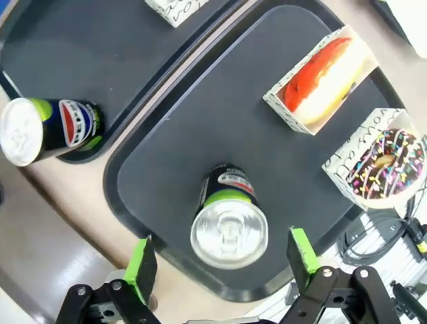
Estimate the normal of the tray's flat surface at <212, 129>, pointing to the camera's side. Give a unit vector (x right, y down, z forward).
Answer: x=0.00, y=0.20, z=-0.98
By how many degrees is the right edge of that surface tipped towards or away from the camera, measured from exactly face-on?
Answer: 0°
